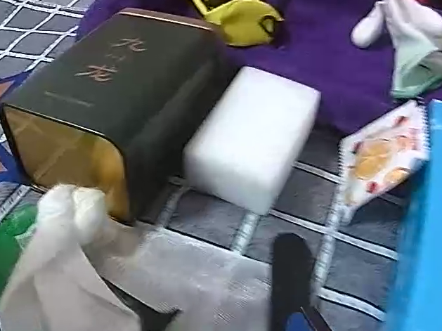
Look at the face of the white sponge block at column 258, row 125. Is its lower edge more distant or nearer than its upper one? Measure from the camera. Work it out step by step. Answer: Normal (right, down, forward): (0.03, -0.61, -0.79)
Result: nearer
